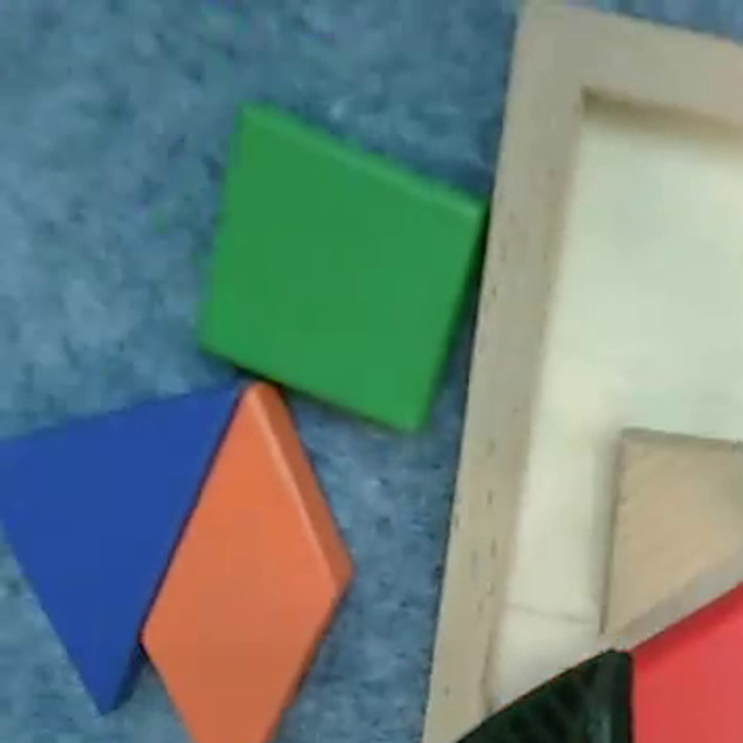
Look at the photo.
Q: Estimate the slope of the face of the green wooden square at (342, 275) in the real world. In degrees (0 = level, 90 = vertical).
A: 0 degrees
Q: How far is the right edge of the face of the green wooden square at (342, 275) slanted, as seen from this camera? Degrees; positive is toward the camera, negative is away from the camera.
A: 21
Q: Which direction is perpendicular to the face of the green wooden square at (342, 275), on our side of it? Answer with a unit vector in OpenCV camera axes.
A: [-0.34, 0.22, -0.92]
